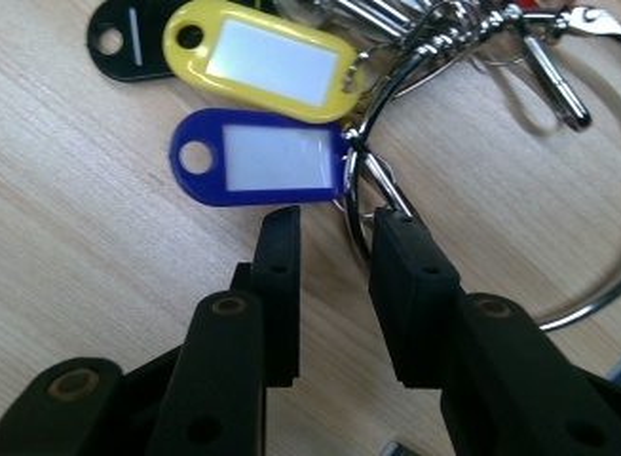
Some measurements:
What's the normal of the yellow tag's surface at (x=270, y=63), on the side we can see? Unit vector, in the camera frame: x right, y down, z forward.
x=0.07, y=0.19, z=-0.98
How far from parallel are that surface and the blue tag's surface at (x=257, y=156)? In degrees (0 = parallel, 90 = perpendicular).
6 deg.
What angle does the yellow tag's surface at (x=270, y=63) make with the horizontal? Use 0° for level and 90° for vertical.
2 deg.
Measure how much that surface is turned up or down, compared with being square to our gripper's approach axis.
Up by 7 deg.
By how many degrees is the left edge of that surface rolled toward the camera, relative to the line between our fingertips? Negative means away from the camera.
3
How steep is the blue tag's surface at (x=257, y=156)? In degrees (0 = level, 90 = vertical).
7 deg.
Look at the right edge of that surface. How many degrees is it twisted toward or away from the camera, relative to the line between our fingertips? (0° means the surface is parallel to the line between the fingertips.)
Away from the camera by 6 deg.
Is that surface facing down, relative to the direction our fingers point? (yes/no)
No.
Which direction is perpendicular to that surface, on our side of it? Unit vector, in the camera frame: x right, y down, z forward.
x=0.13, y=0.10, z=-0.99
